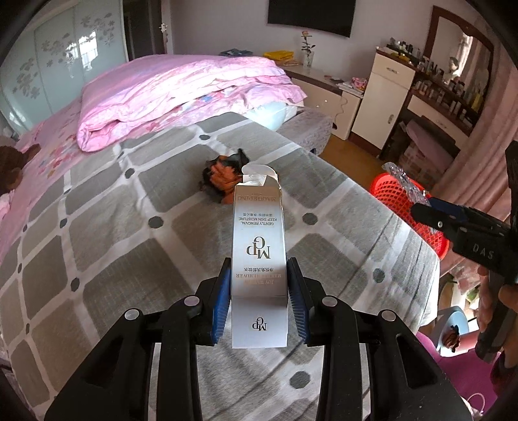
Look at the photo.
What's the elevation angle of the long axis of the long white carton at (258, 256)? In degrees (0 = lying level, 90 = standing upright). 6 degrees.
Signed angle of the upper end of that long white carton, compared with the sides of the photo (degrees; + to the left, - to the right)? 1
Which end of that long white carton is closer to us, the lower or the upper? Lower.
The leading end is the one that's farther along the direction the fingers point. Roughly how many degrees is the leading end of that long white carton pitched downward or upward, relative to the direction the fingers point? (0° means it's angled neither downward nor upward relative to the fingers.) 45 degrees up.
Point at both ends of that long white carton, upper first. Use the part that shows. (257, 164) and (260, 348)
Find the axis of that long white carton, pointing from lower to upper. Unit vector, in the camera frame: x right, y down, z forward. x=-0.01, y=-0.85, z=0.52
